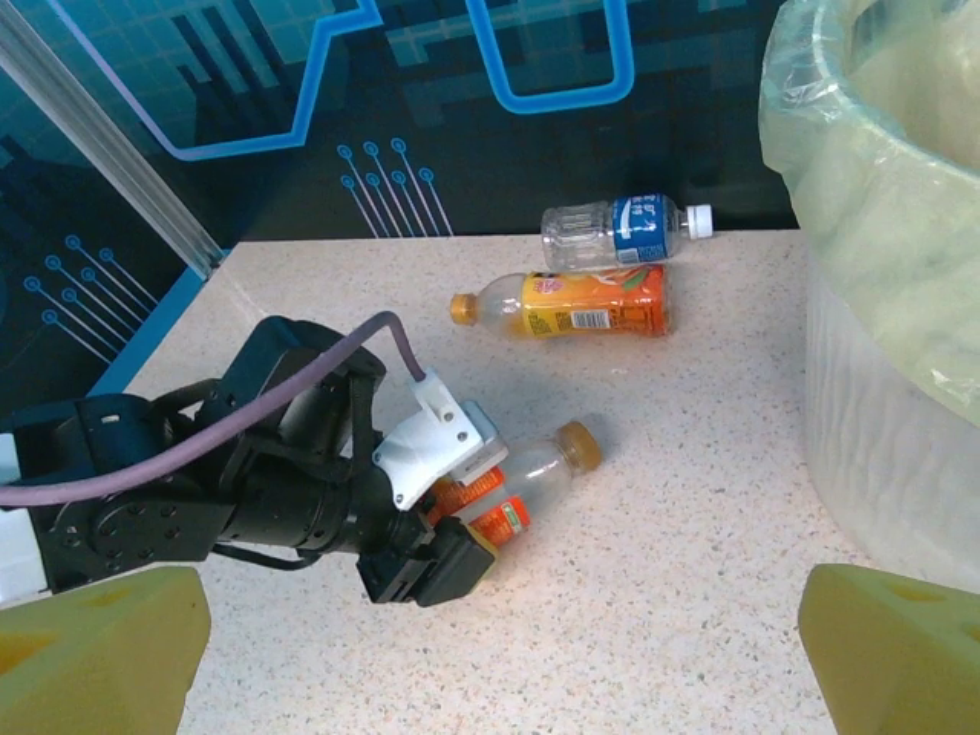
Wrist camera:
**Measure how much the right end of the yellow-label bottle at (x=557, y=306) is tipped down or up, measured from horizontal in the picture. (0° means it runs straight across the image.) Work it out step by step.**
Ends: right (x=668, y=300); left (x=450, y=311)
Result: 3° up

